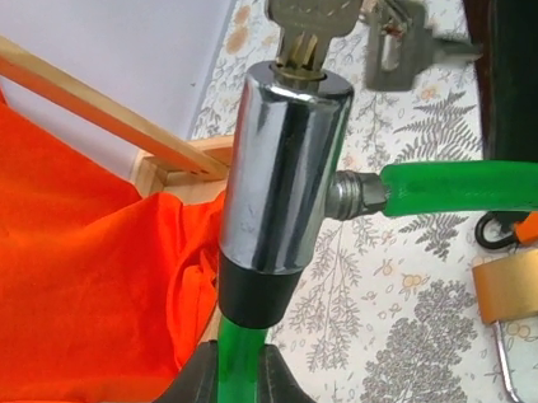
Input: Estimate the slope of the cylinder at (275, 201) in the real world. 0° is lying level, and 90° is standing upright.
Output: 33°
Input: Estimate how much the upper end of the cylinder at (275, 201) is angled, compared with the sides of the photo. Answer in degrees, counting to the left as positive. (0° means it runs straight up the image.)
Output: -12
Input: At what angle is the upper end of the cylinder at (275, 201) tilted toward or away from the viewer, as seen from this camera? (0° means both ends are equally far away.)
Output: Toward by 32°
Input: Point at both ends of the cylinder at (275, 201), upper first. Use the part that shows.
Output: (304, 66) and (249, 327)
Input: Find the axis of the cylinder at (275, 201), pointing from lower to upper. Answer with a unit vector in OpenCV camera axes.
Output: [0.17, -0.85, -0.50]
